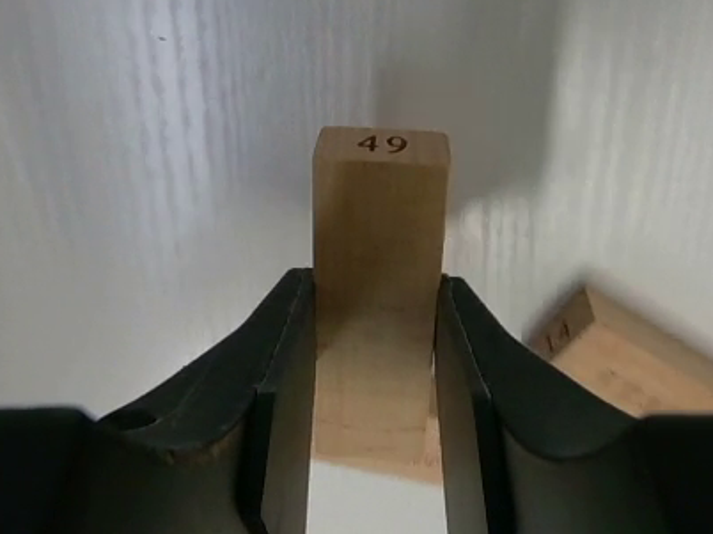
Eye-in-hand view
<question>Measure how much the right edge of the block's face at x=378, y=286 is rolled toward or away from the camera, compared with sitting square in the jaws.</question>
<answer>4 degrees toward</answer>
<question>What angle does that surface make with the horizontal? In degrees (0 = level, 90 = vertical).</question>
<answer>4 degrees</answer>
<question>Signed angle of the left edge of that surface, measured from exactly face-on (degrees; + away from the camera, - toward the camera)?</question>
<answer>5</answer>
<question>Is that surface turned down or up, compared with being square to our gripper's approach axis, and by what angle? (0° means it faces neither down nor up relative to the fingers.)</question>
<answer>25 degrees up</answer>
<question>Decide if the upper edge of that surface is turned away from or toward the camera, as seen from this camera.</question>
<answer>toward</answer>
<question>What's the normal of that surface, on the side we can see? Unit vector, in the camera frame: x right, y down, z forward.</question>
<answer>(-0.10, 0.50, -0.86)</answer>
